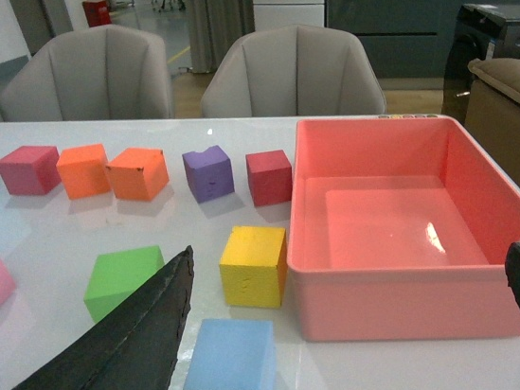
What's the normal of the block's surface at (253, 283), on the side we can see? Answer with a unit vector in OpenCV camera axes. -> (-0.21, 0.54, -0.81)
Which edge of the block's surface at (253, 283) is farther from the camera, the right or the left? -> The left edge.
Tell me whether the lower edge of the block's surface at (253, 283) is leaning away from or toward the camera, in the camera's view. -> Away from the camera.
